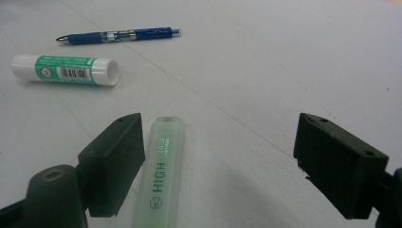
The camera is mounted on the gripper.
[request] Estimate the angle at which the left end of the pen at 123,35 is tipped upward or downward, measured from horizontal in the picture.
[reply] down by 4 degrees
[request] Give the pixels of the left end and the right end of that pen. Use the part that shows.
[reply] 56,41 and 180,31
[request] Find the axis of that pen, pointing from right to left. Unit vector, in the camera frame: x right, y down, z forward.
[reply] [-1.00, 0.08, -0.02]
